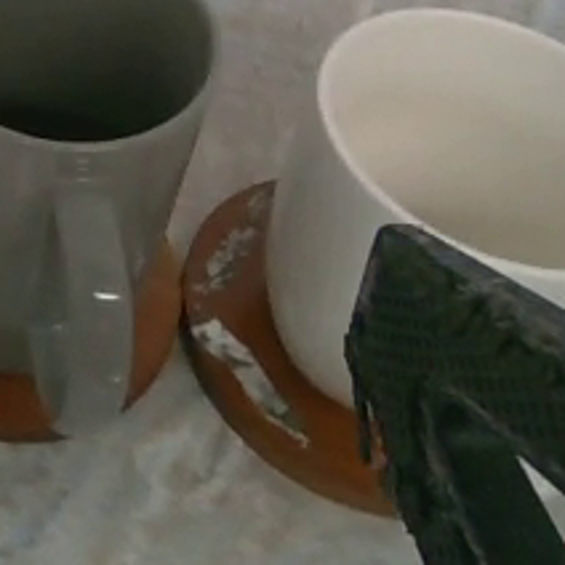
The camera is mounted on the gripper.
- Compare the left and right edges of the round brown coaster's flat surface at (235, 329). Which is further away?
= the right edge
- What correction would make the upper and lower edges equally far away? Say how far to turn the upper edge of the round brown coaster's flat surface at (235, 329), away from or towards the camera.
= turn it 31° towards the camera
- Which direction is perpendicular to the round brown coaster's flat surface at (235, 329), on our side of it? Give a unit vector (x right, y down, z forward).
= [0.24, -0.53, -0.81]
